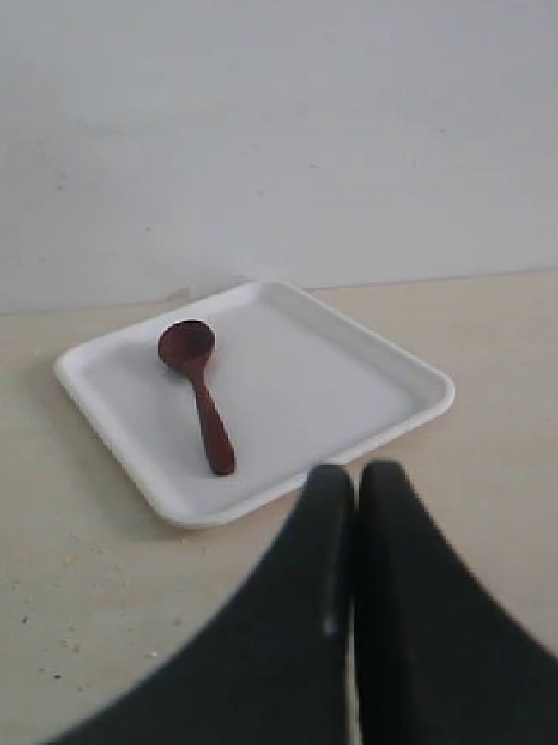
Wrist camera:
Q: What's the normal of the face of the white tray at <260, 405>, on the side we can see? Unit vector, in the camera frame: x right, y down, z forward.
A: (-0.14, -0.86, -0.49)
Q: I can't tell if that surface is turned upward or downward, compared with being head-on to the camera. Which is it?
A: Up.
